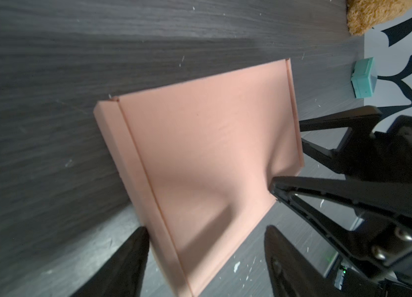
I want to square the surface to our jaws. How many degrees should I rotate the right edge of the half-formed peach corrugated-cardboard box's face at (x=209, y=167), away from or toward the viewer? Turn it toward the viewer by 35 deg
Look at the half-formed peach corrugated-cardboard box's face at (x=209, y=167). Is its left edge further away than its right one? Nope
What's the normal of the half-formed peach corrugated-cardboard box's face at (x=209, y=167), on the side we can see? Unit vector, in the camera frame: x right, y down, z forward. [0.59, 0.06, -0.81]
